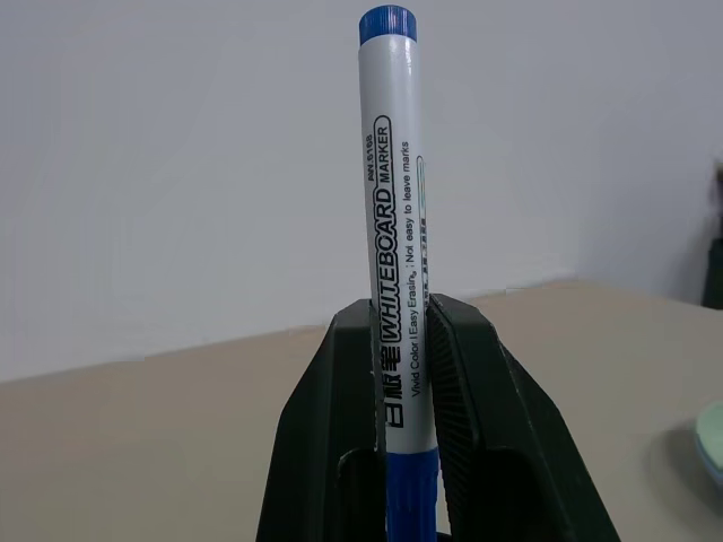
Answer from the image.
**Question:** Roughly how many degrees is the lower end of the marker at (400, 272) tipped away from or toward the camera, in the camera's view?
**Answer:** away from the camera by 5 deg

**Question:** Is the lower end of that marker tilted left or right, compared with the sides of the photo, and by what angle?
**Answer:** right by 4 deg

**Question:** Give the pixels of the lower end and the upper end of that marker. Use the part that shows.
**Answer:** (416, 541) and (383, 6)

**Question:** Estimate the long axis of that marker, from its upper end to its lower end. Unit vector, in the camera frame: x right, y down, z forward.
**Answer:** [0.07, 1.00, 0.05]

